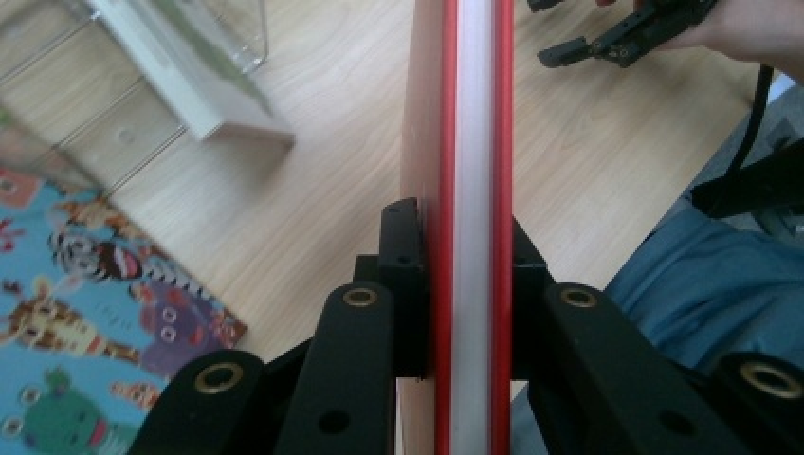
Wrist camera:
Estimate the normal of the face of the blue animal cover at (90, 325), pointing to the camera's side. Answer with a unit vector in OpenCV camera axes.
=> x=0.73, y=-0.66, z=-0.18
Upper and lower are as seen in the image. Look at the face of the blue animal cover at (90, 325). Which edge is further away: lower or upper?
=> Upper
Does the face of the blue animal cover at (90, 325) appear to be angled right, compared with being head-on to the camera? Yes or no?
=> Yes
